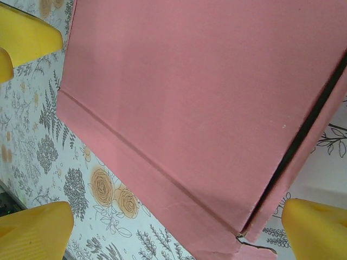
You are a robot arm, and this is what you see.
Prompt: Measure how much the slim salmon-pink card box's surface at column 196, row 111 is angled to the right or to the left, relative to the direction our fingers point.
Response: Left by 40 degrees

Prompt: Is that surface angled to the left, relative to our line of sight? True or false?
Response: True

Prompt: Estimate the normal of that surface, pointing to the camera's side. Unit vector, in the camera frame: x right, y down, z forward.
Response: (-0.62, 0.02, -0.79)

